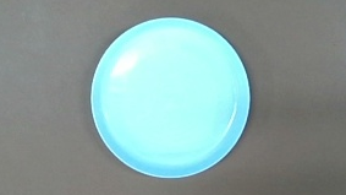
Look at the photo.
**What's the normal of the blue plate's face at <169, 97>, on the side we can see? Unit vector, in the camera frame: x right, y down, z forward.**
(-0.03, 0.07, -1.00)

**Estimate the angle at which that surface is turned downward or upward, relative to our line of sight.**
4° downward

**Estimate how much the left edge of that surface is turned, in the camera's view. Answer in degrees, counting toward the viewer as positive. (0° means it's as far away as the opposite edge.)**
-2

